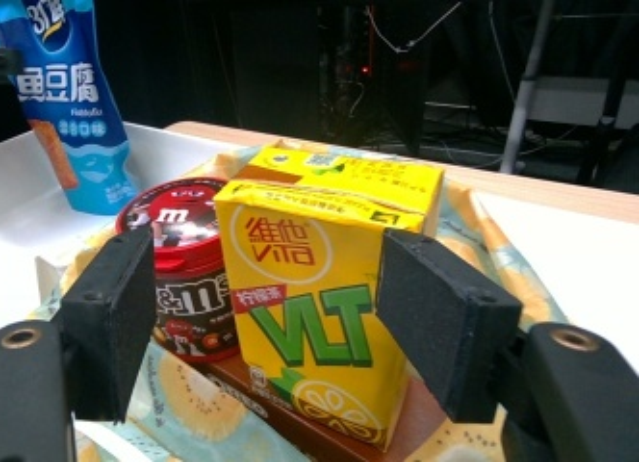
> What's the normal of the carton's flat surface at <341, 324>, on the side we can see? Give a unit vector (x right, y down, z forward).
x=-0.40, y=0.50, z=-0.77
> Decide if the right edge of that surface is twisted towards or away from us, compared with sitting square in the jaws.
Towards.
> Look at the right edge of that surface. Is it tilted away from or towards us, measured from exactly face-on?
Towards.
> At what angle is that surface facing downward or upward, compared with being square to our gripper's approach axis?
Down by 19°.
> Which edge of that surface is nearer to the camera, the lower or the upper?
Upper.
